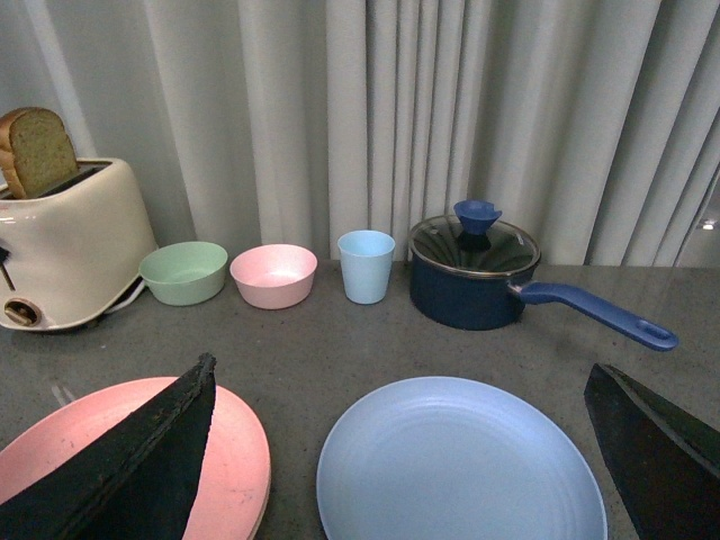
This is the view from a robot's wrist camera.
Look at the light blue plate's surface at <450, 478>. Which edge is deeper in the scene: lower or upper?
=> Upper.
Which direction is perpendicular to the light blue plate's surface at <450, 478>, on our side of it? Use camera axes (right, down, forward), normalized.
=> (0.01, -0.86, -0.51)
